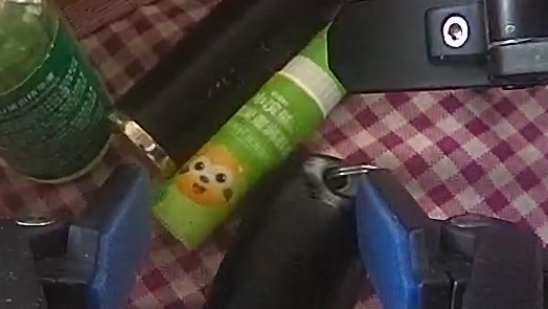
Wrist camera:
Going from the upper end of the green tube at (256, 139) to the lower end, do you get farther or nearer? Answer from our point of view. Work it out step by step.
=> Ends: lower (167, 230); upper (344, 48)
Axis, upper to lower (right, down, forward): [-0.67, 0.70, -0.24]
Result: nearer
